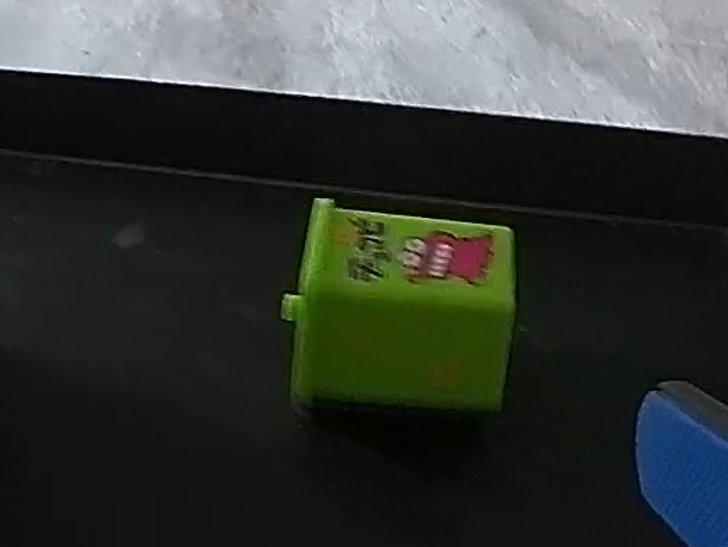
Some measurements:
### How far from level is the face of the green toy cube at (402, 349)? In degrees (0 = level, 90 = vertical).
70 degrees

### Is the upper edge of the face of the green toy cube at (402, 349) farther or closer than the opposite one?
closer

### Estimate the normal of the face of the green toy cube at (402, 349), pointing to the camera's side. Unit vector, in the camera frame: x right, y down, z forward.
(-0.05, 0.41, -0.91)

